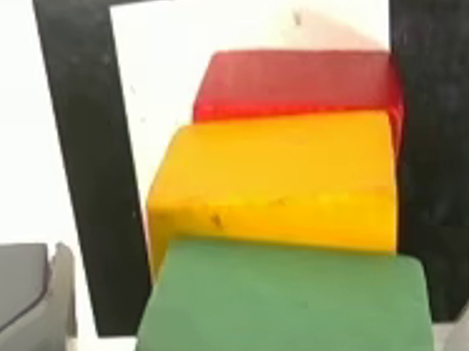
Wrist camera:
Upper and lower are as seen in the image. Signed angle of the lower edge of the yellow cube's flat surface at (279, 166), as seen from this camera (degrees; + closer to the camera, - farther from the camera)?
68
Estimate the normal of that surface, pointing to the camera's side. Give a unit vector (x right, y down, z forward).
x=-0.06, y=-0.93, z=-0.37
